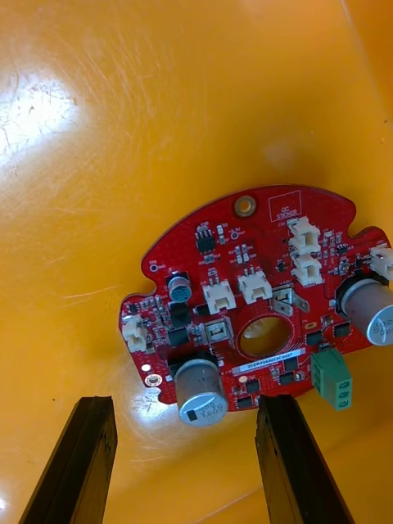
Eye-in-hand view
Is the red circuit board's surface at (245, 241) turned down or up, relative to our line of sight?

Down

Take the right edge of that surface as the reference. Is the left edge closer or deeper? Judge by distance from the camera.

Closer

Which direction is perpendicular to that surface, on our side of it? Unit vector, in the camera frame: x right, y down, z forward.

[0.18, 0.47, -0.86]

